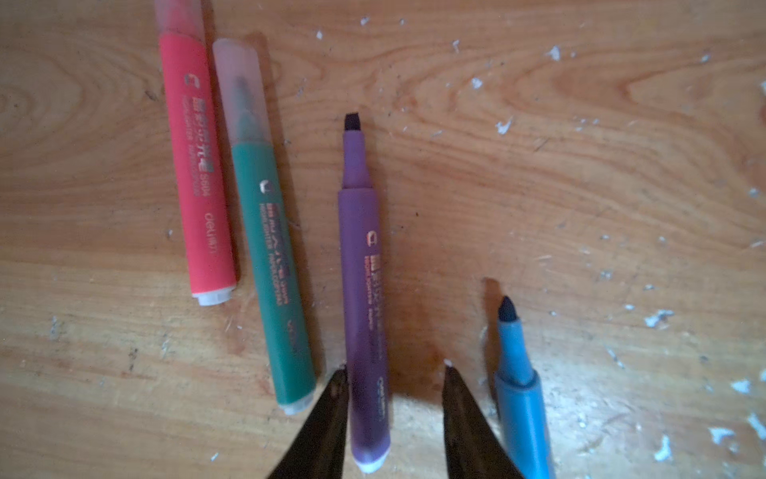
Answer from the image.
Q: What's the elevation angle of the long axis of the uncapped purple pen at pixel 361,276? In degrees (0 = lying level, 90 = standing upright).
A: 3 degrees
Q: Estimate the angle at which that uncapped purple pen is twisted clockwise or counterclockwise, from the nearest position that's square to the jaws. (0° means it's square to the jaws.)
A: Counterclockwise by 4 degrees
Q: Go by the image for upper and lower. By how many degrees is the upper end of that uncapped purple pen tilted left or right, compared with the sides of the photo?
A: Left by 3 degrees
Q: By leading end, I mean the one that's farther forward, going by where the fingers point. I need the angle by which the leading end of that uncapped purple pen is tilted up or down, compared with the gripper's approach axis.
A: Up by 64 degrees
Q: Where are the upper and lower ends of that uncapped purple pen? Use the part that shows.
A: 352,112 and 373,472
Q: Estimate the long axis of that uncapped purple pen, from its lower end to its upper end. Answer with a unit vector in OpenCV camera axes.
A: (-0.06, -1.00, -0.04)
